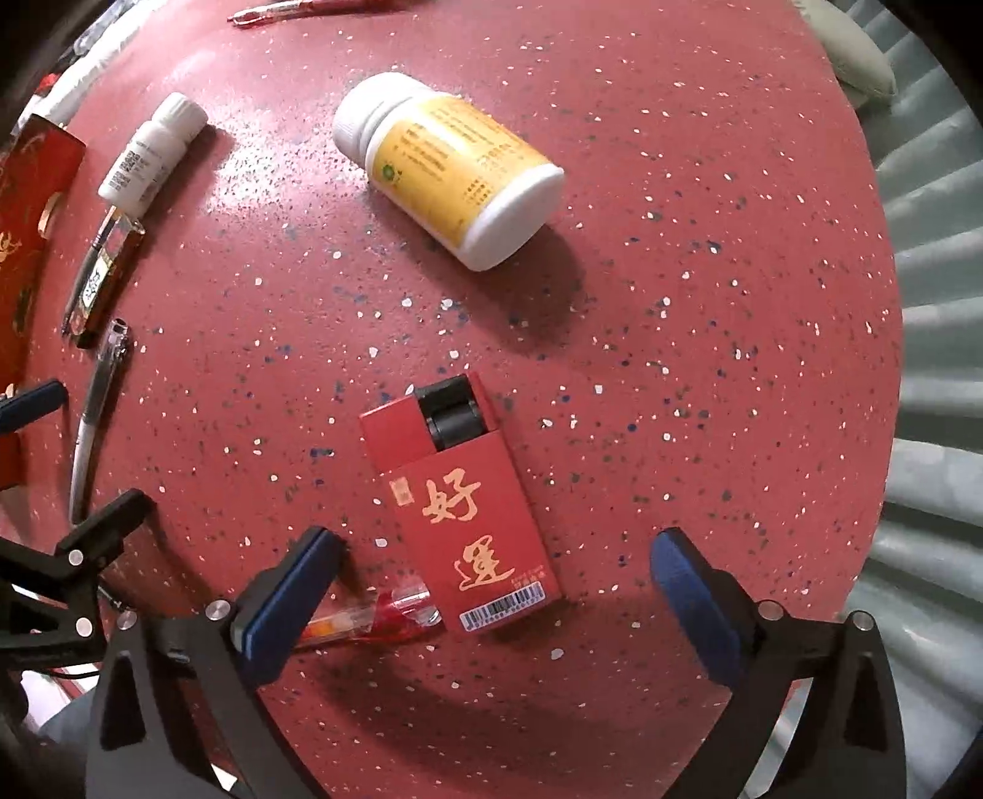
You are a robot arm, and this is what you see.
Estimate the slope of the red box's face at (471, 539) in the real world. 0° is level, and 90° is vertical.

8 degrees

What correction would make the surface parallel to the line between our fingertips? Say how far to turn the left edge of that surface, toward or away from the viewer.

turn it away from the viewer by 5 degrees

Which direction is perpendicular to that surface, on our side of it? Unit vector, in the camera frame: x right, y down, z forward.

x=0.08, y=-0.10, z=-0.99

